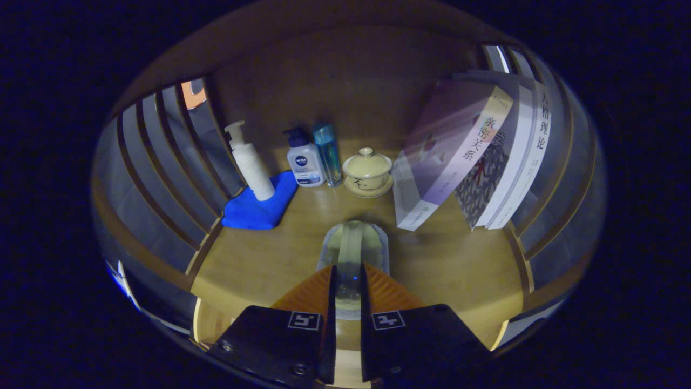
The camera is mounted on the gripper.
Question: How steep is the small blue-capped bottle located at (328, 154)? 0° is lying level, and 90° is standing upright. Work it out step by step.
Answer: Ends: upper (321, 122); lower (336, 186)
Axis, lower to upper (right, down, forward): (-0.14, -0.76, -0.63)
Up: (-0.15, -0.74, -0.66)
Result: 88 degrees

